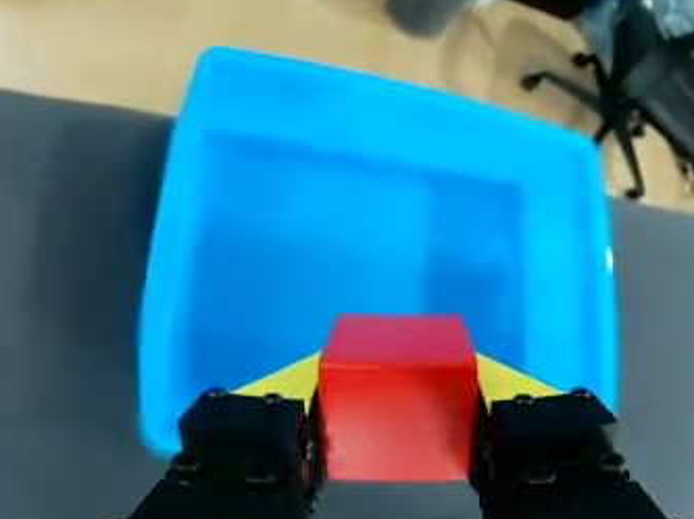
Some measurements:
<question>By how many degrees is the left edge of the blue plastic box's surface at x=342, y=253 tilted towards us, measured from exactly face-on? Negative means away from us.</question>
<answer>16</answer>
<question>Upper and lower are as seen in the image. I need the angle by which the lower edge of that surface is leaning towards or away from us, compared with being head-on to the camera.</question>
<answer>8 degrees towards</answer>
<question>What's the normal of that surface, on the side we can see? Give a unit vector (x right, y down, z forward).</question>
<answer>x=0.28, y=-0.12, z=-0.95</answer>
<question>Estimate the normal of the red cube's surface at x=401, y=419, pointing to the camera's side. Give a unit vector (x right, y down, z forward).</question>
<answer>x=-0.09, y=0.11, z=-0.99</answer>
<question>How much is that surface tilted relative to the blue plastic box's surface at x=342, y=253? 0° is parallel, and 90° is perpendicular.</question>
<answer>25 degrees</answer>
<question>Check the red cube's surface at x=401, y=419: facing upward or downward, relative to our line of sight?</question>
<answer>Down</answer>
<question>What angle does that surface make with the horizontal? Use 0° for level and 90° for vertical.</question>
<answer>27 degrees</answer>
